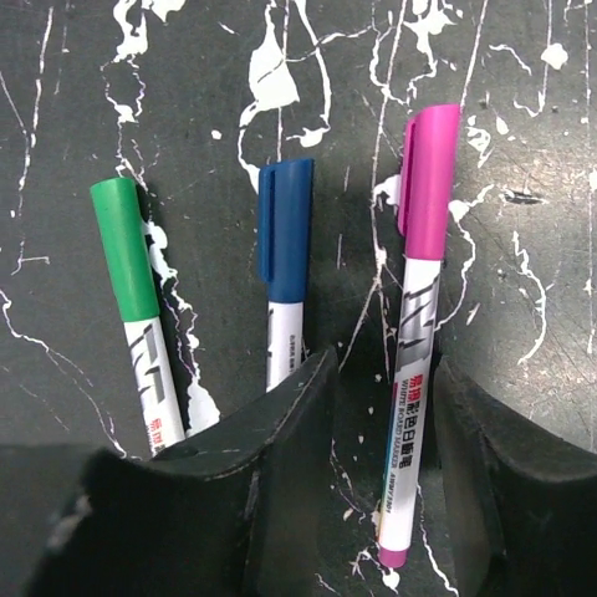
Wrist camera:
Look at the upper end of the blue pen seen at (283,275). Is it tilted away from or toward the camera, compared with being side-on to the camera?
toward
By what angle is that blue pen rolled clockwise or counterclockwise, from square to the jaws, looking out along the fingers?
clockwise by 3 deg
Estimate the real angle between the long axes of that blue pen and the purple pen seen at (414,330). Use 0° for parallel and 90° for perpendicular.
3 deg
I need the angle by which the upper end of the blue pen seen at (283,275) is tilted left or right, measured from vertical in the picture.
0 deg
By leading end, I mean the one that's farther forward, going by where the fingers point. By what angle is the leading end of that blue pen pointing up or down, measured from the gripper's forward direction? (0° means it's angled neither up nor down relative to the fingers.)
up by 54 deg
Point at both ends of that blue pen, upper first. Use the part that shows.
(283,157) and (284,390)
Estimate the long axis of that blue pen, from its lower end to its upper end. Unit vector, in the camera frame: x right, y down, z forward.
(0.00, -0.97, -0.23)
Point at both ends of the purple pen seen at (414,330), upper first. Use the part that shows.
(432,103) and (395,569)
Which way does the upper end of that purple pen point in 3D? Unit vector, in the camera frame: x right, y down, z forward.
(0.03, -0.98, -0.18)
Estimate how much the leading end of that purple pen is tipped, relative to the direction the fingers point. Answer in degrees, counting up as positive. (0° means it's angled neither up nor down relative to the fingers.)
50
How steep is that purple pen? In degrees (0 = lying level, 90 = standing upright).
0 deg
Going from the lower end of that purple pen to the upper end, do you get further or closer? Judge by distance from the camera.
closer
